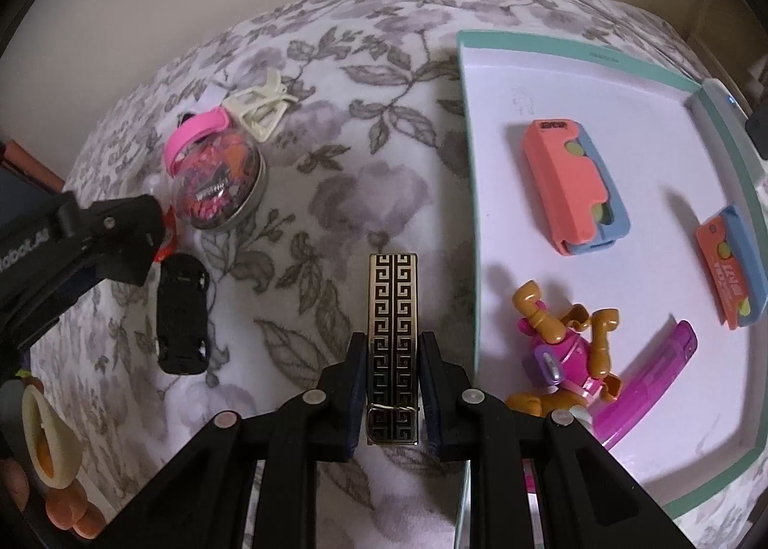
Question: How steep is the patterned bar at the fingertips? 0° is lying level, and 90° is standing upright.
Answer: 5 degrees.

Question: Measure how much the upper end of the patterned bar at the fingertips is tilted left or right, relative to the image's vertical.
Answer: Right by 2 degrees.

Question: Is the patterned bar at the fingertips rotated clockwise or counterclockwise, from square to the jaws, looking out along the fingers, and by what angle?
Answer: Clockwise by 3 degrees.

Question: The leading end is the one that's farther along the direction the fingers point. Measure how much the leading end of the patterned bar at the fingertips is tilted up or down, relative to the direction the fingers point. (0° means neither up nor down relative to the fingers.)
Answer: Up by 54 degrees.

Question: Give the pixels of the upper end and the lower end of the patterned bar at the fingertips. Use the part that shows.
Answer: (397,253) and (389,444)

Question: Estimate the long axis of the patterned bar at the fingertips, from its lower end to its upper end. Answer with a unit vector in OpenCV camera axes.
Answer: x=0.05, y=-0.95, z=0.32

